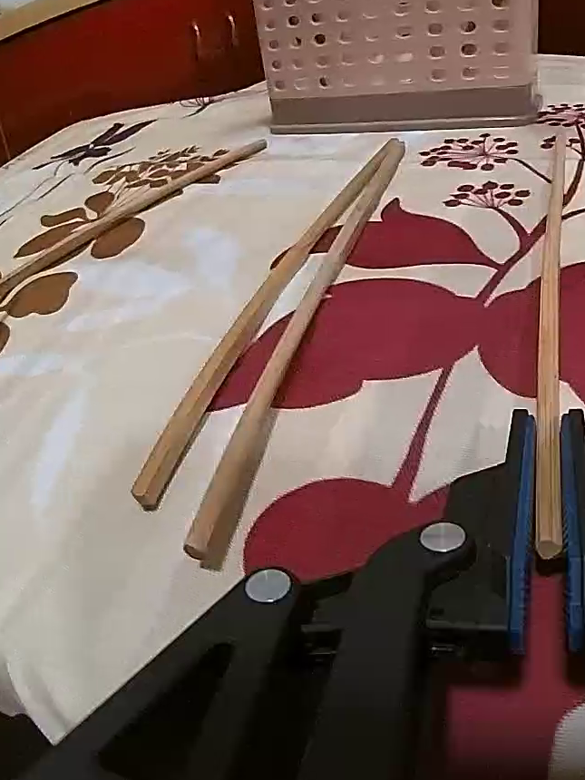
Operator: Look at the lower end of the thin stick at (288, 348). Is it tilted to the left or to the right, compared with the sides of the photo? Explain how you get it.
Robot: Ends: lower (197, 563); upper (403, 143)
Result: Left.
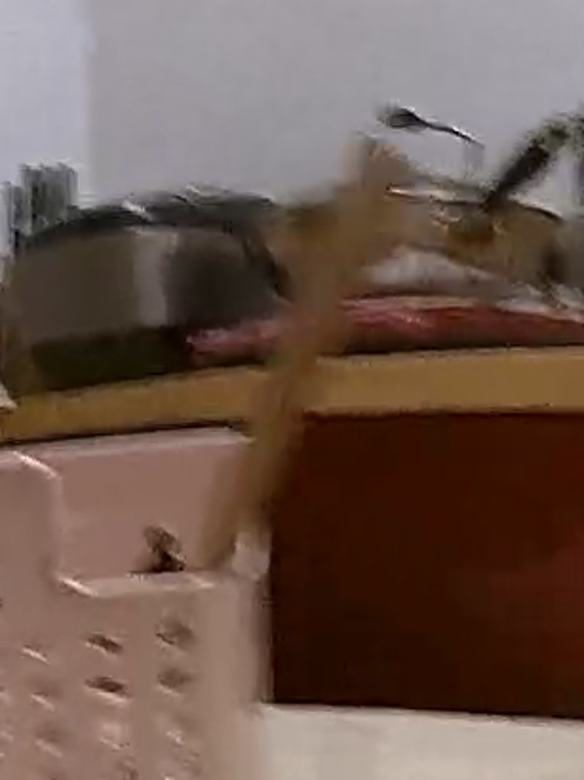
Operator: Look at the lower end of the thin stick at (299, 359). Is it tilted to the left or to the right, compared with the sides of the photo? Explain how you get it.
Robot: Ends: lower (215, 577); upper (390, 147)
Result: Left.
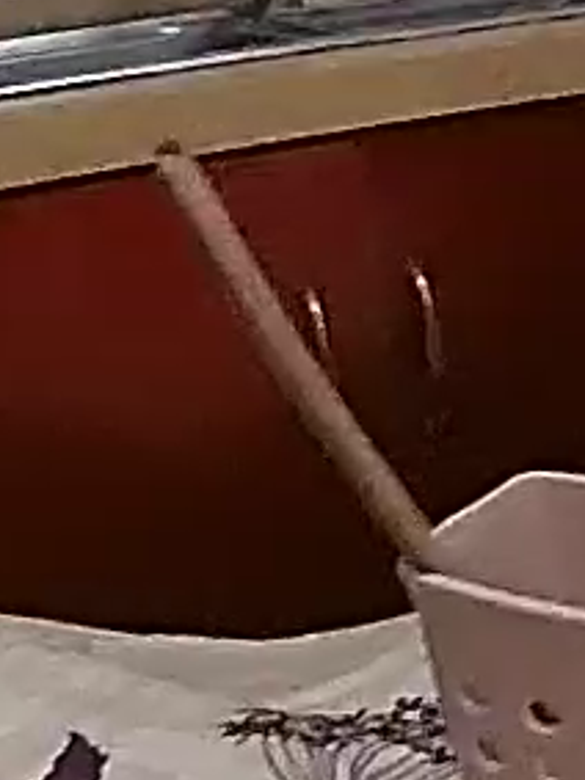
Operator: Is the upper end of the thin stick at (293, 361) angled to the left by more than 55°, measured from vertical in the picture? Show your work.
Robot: Ends: upper (165, 147); lower (432, 568)
Result: No.
